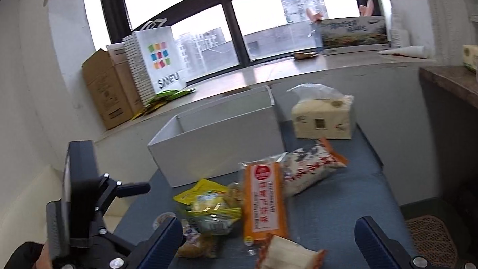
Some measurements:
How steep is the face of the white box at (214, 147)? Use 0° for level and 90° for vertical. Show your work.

Normal (right, down, forward): (-0.05, 0.42, -0.91)
Up: (-0.32, -0.87, -0.38)
Result: 90 degrees

